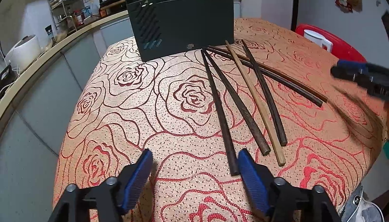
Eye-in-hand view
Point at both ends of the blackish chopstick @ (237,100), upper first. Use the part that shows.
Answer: (203,50) and (267,154)
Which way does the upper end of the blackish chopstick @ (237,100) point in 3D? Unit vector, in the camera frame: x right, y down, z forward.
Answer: [-0.19, -0.67, 0.72]
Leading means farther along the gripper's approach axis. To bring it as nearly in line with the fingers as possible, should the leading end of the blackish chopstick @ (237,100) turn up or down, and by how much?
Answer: turn it down by 29 degrees
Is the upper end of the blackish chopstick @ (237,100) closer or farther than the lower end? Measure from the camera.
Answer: farther
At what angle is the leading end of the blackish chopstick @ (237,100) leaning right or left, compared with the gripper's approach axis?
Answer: left by 12 degrees
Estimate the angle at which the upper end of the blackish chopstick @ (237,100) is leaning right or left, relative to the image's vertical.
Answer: left by 32 degrees
